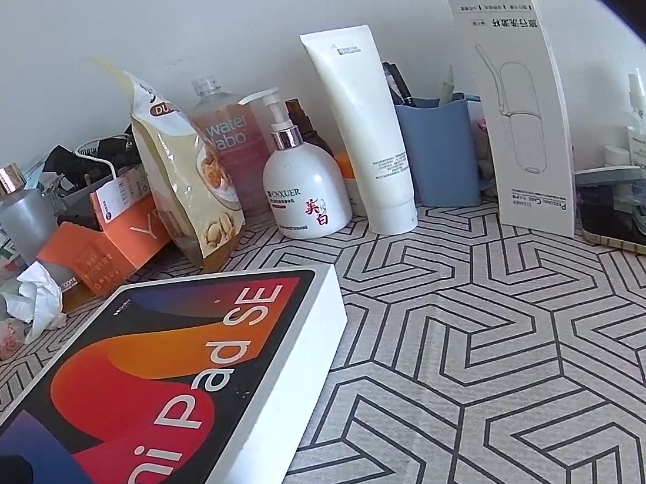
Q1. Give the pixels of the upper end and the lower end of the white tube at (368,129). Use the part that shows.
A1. (330,28) and (395,234)

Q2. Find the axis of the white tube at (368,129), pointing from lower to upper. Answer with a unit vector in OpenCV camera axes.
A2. [-0.23, -0.91, -0.35]

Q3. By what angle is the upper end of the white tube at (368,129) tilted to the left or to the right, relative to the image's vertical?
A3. 17 degrees left

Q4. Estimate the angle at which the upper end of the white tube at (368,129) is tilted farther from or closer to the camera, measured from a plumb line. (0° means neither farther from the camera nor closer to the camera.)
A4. 3 degrees farther

